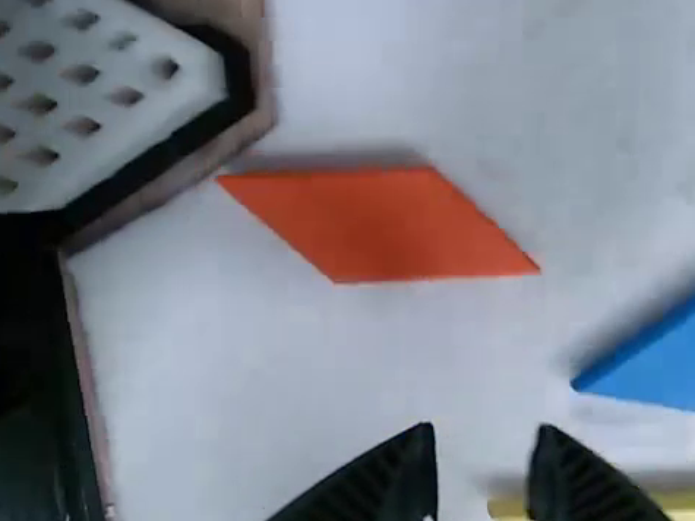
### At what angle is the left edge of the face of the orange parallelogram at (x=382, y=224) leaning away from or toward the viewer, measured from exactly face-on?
Away by 3°

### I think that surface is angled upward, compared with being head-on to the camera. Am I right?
No

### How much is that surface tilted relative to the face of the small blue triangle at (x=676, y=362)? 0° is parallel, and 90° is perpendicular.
2°

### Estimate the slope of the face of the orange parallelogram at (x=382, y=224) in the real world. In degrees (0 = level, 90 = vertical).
5°

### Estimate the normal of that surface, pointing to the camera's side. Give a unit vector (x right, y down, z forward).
(-0.09, 0.22, -0.97)

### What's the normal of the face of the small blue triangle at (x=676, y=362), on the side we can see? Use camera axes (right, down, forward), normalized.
(-0.08, 0.18, -0.98)

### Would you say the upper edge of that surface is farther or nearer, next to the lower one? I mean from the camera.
Nearer

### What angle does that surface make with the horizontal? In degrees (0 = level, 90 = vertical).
3°

